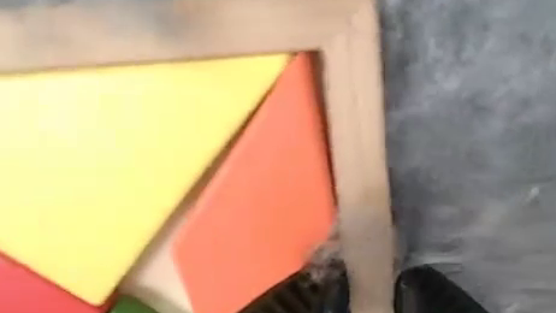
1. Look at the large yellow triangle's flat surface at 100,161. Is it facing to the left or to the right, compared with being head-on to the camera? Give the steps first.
Normal (right, down, forward): x=-0.19, y=0.38, z=-0.90
Result: left
